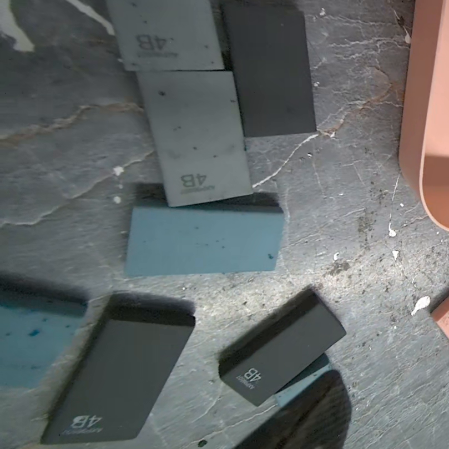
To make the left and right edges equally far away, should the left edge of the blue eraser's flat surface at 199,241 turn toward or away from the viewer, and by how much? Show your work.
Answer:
Normal (right, down, forward): [0.06, 0.36, -0.93]
Result: Turn it 2° away from the viewer.
